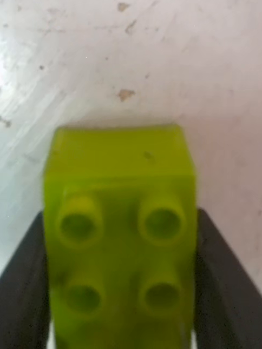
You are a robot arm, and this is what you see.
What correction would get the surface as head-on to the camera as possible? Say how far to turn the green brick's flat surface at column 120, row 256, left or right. Turn it left by 1 deg
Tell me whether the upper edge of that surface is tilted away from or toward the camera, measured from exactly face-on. Toward the camera
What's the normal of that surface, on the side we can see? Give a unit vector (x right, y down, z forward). x=0.04, y=0.51, z=-0.86
